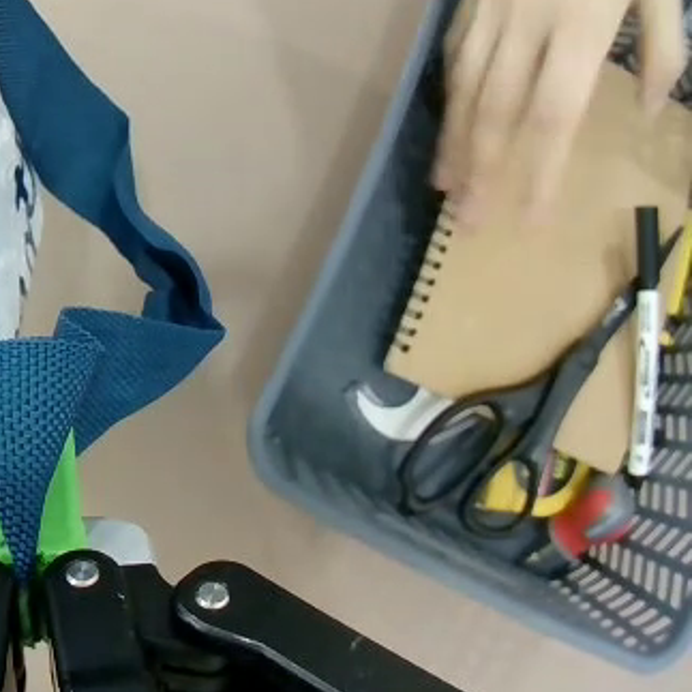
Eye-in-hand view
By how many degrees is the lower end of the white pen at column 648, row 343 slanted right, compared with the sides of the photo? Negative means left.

-2

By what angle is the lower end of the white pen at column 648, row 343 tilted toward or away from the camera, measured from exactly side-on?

6° away

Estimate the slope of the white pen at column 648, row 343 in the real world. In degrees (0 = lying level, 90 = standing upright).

9°

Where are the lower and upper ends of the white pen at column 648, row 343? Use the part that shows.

column 637, row 479 and column 647, row 206

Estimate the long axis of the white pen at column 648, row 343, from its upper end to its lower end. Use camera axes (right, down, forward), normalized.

(0.00, 0.99, 0.11)

